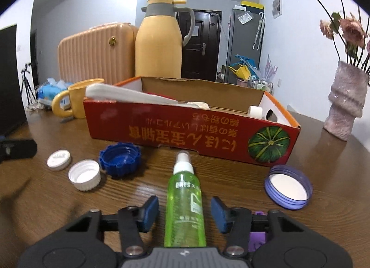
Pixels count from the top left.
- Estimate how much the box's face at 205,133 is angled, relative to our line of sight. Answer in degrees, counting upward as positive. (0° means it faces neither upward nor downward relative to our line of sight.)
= -29
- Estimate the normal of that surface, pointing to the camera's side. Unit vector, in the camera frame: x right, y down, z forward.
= (-0.21, 0.49, -0.84)
